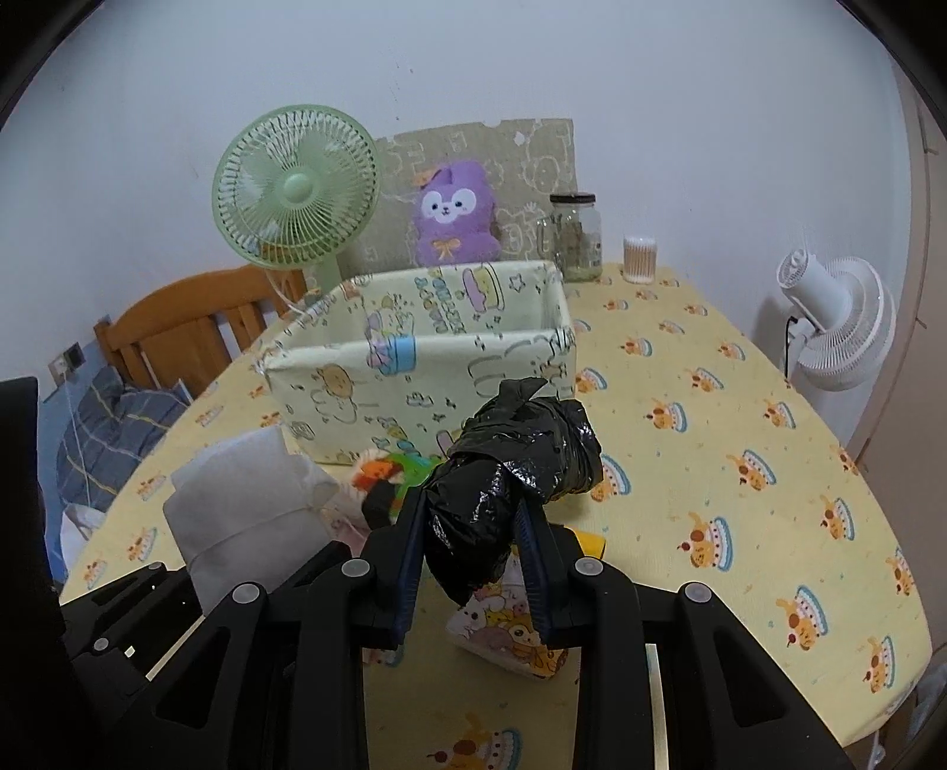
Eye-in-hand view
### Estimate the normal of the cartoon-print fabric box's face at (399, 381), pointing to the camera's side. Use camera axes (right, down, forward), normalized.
(-0.09, 0.57, -0.82)

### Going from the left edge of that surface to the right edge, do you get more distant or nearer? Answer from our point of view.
Nearer

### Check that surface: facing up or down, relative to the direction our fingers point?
Down

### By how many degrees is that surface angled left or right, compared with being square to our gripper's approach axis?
6° left

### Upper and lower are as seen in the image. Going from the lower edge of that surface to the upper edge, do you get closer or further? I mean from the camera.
Closer

